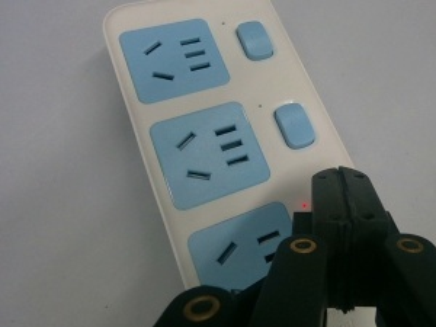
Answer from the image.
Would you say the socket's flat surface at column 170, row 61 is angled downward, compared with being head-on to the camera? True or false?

false

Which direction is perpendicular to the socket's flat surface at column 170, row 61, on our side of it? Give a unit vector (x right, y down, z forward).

[-0.08, -0.35, -0.93]

